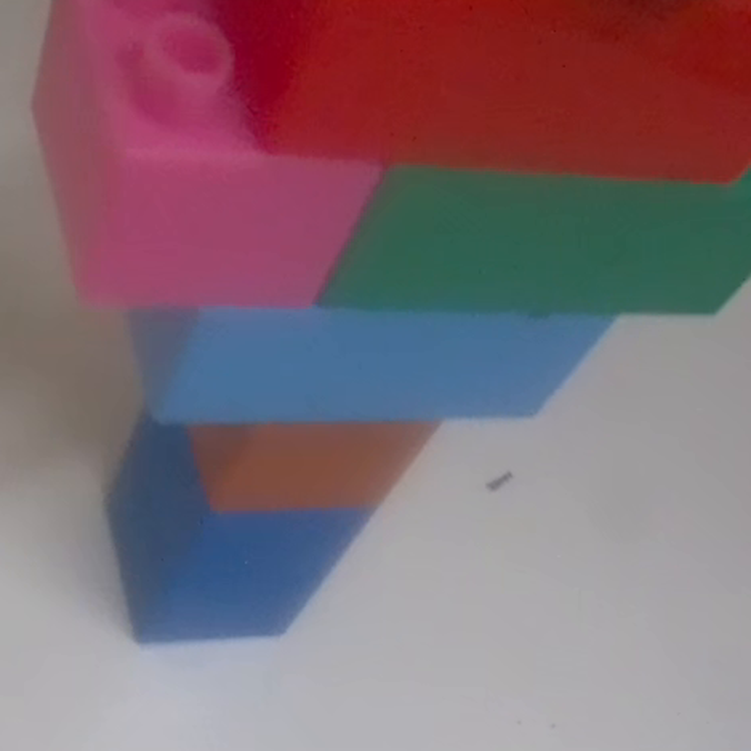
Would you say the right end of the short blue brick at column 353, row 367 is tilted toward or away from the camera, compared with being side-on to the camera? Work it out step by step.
Ends: right column 603, row 362; left column 129, row 372
Axis, left to right (right, down, forward): (0.86, 0.03, 0.50)
Result: away from the camera

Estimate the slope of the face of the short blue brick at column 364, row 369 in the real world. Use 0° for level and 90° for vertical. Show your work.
Normal (right, down, forward): (0.32, 0.73, -0.60)
Up: (0.43, -0.65, -0.63)
Result: 87 degrees

